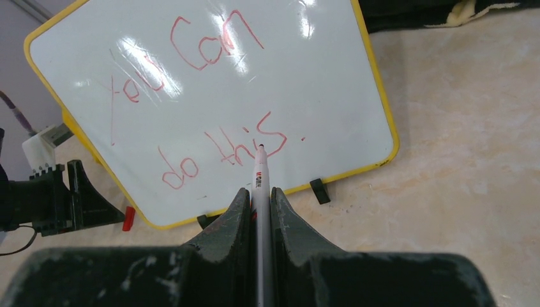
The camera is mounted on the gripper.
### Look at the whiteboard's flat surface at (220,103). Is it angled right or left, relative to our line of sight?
Left.

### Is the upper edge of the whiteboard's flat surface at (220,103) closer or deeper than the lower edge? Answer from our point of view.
Closer.

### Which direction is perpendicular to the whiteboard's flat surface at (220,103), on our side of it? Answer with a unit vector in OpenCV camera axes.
[-0.16, 0.43, -0.89]

